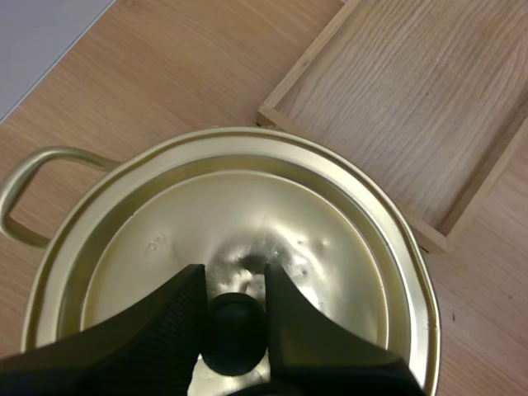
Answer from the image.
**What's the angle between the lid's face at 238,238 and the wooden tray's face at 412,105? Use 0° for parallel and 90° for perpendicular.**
2°.

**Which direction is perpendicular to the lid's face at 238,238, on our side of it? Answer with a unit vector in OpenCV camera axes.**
x=0.00, y=-0.14, z=-0.99

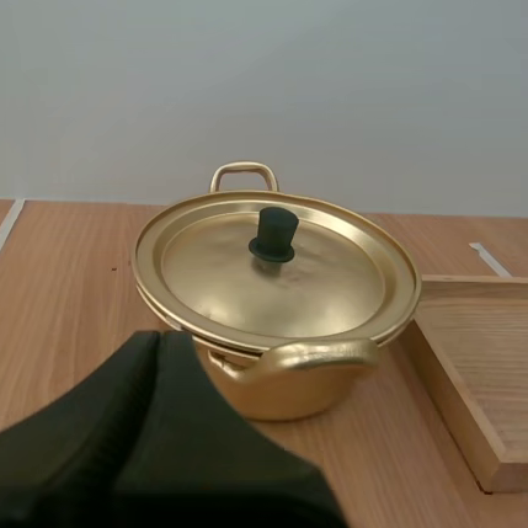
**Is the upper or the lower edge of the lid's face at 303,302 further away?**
Upper.

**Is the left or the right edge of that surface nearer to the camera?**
Left.

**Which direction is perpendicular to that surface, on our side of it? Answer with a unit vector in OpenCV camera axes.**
x=0.10, y=-0.82, z=-0.56

